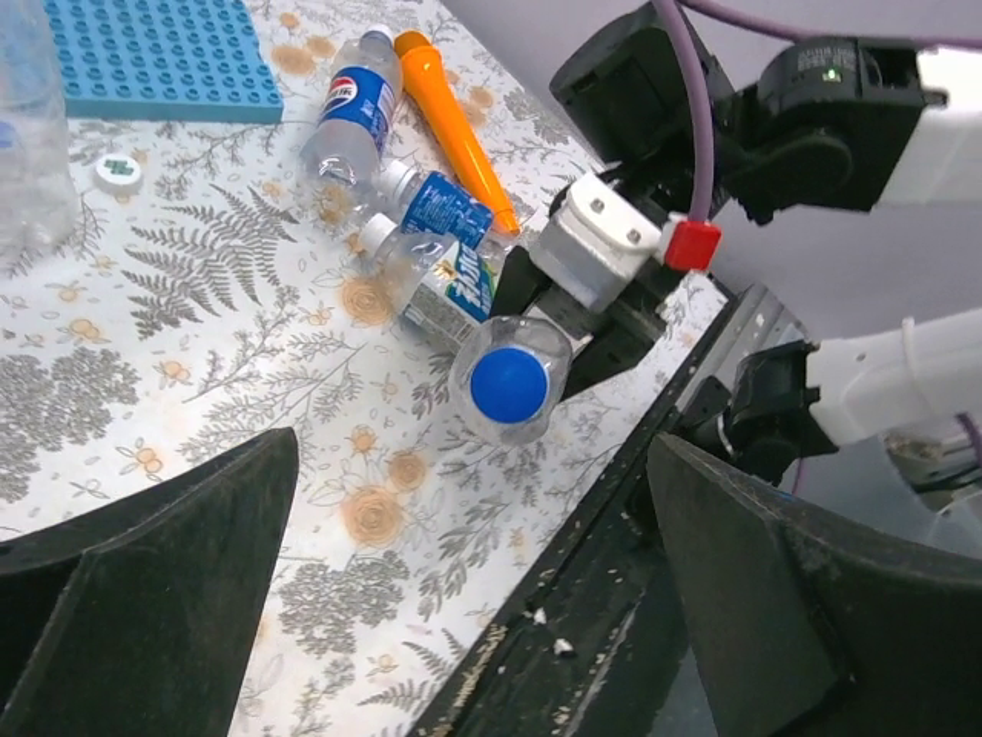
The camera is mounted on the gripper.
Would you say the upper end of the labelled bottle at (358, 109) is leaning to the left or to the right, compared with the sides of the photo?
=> to the right
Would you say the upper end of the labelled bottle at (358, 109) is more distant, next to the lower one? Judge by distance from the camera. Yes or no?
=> yes
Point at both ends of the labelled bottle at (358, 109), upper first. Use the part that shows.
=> (382, 25) and (335, 186)
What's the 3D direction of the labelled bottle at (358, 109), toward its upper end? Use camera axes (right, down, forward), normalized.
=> [0.05, -0.83, 0.55]
